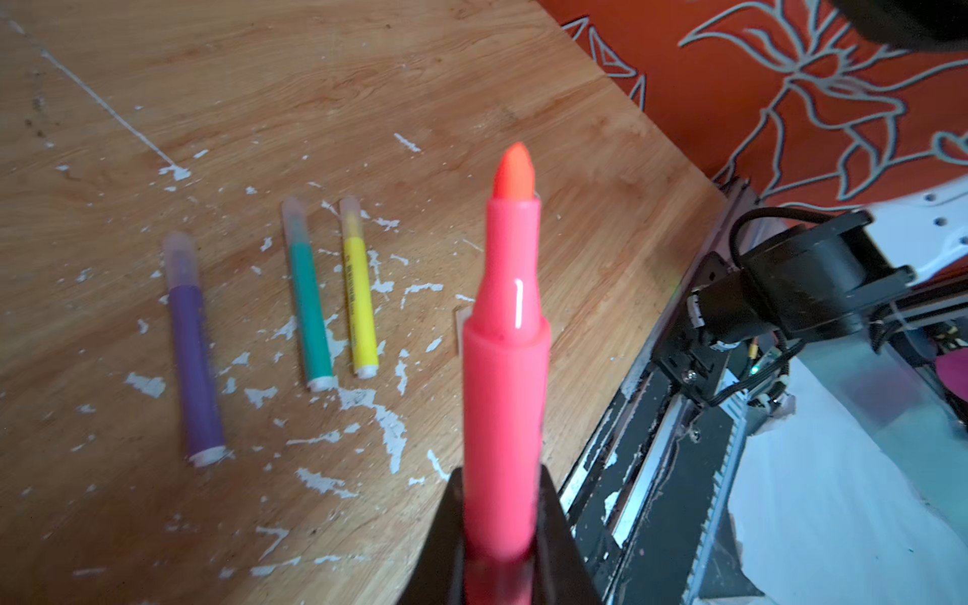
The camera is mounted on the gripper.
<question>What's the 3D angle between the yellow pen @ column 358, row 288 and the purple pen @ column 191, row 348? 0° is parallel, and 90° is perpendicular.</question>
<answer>9°</answer>
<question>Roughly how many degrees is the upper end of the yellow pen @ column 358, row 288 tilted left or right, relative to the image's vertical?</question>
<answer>Left by 6°</answer>
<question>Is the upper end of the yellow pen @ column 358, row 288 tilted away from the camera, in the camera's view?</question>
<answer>Yes</answer>
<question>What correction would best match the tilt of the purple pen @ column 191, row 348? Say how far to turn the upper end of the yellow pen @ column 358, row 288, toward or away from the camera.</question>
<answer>Turn it toward the camera by 1°</answer>
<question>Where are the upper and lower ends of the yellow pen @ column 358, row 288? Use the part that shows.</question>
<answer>column 348, row 196 and column 368, row 378</answer>
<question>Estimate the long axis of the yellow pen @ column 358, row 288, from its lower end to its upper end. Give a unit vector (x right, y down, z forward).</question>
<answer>[-0.23, -0.92, 0.32]</answer>
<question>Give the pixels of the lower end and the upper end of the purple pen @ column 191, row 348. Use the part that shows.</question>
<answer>column 207, row 465 and column 175, row 232</answer>
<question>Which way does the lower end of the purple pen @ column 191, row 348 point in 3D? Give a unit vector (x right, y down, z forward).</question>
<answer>[0.37, 0.90, -0.25]</answer>
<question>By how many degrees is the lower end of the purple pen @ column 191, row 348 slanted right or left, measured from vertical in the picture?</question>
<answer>Right by 8°</answer>
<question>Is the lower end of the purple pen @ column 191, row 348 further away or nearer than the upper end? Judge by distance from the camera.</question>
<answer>Nearer</answer>
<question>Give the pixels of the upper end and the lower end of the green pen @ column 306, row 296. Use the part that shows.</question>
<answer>column 291, row 197 and column 321, row 391</answer>
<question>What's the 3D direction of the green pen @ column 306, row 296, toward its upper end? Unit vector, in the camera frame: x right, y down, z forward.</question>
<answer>[-0.31, -0.91, 0.29]</answer>
